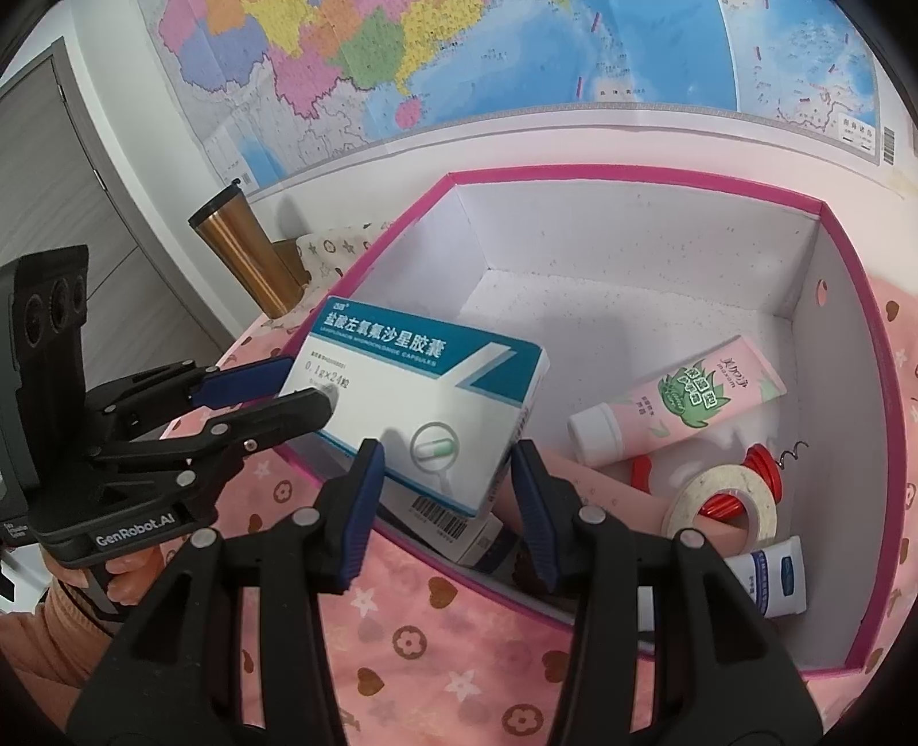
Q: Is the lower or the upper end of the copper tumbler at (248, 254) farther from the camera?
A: The lower end.
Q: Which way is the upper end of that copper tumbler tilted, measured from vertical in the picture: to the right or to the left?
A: To the left.
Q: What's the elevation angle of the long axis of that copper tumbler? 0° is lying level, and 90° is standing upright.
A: 86 degrees.
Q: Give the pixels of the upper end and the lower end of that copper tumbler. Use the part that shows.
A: (211, 196) and (289, 311)
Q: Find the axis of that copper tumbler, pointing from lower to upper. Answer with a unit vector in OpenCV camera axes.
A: x=-0.26, y=-0.60, z=-0.76
